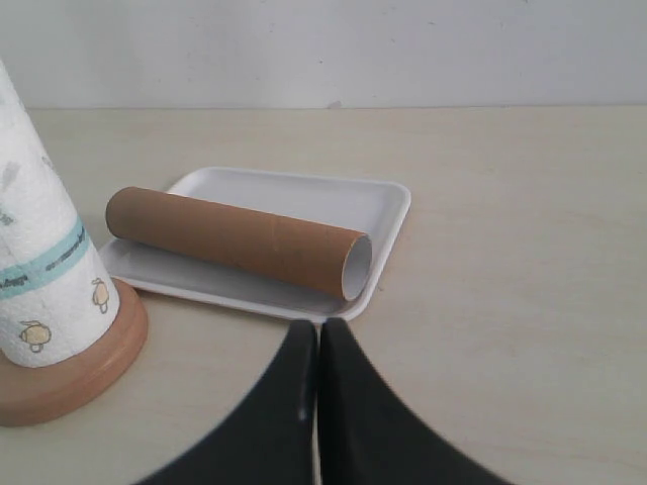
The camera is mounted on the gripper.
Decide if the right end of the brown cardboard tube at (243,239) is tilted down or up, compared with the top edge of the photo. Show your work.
Ends: right (369,270); left (107,206)
Result: Down
